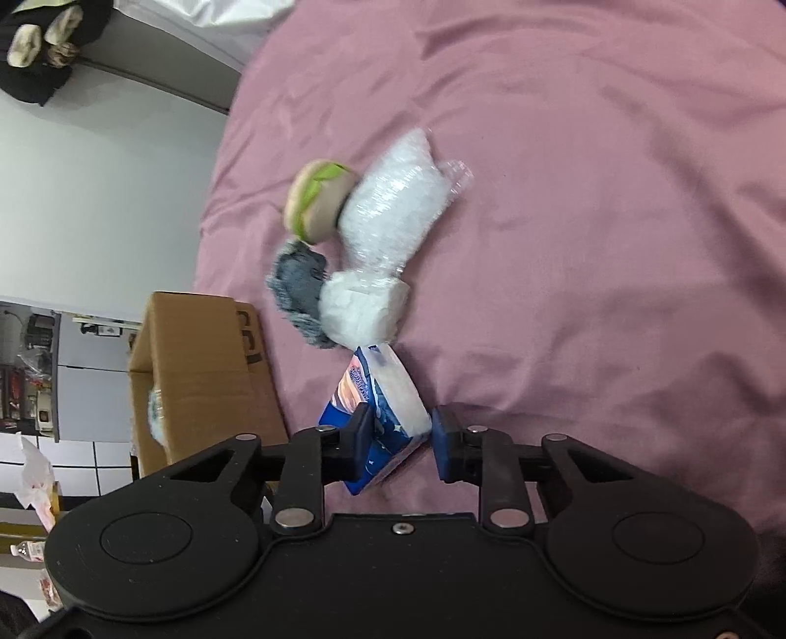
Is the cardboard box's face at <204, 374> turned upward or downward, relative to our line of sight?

Up

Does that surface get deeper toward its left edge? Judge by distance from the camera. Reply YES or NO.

NO

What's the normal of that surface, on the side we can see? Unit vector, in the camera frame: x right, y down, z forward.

[0.63, -0.51, -0.59]

